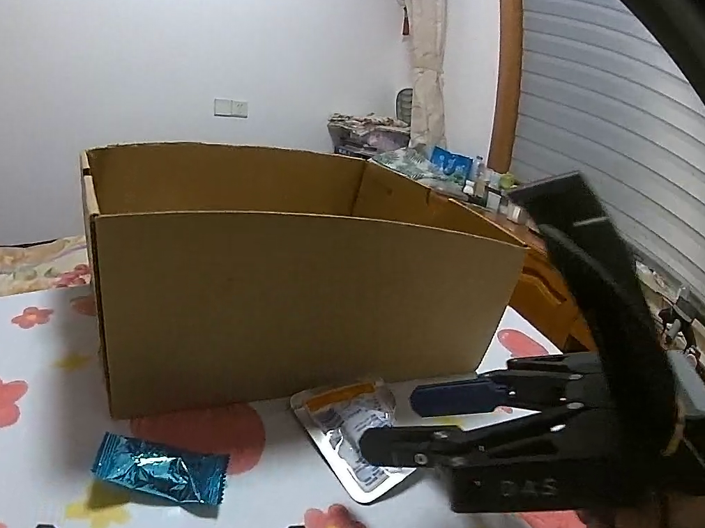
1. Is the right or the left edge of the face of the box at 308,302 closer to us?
left
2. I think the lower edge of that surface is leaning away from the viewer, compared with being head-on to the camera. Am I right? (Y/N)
Y
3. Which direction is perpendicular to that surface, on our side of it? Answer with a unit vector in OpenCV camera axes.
[0.51, 0.46, -0.73]
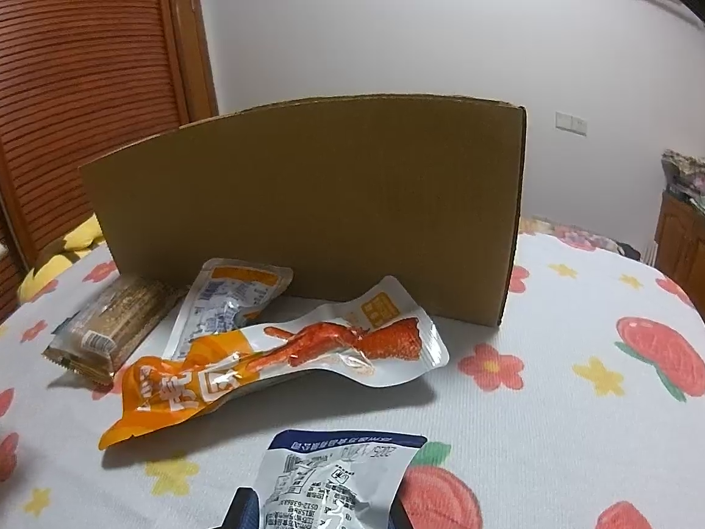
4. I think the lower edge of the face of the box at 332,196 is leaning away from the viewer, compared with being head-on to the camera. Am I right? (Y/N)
Y
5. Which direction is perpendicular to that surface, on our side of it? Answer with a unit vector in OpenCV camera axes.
[-0.32, 0.48, -0.82]
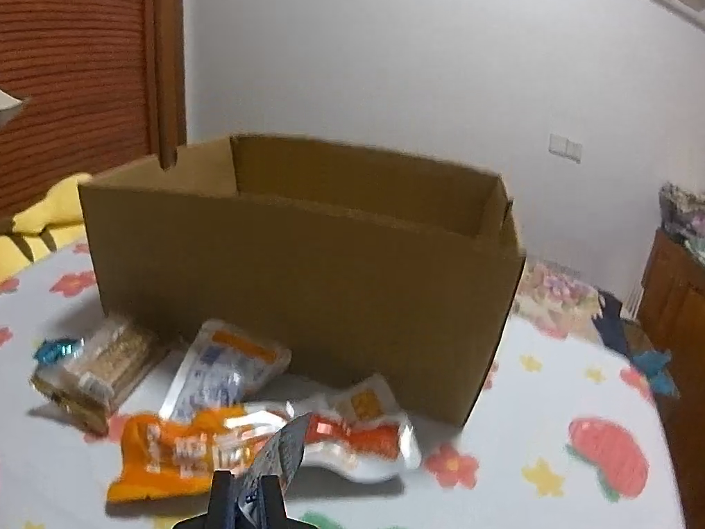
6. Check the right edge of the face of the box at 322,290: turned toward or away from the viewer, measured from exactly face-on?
toward
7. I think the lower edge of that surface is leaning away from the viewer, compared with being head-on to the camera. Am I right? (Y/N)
Y
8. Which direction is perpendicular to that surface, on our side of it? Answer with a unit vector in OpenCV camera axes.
[-0.28, 0.41, -0.87]
